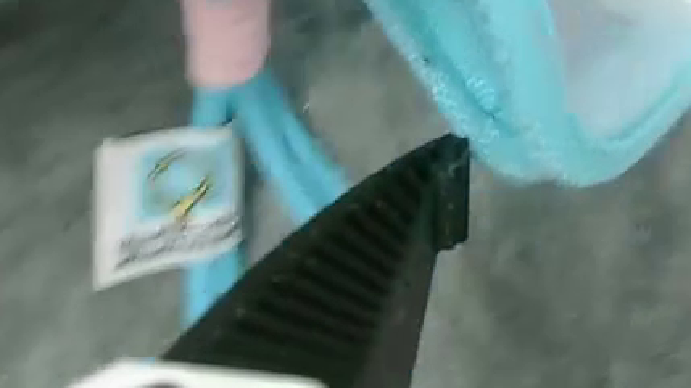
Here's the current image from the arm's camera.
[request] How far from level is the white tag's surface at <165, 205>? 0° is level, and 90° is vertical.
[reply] 1°.
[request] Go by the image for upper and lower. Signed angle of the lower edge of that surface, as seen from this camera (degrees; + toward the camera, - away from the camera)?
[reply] -8
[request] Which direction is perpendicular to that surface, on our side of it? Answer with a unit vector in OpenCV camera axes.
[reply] x=0.08, y=0.13, z=-0.99
